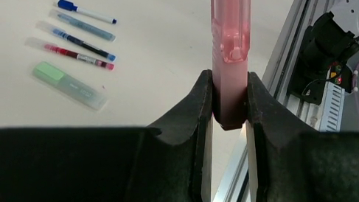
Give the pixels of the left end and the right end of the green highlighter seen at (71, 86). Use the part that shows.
(36, 66) and (103, 105)

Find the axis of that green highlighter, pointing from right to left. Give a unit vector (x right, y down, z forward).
x=-0.86, y=-0.51, z=0.06

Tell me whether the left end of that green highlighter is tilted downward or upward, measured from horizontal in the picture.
Up

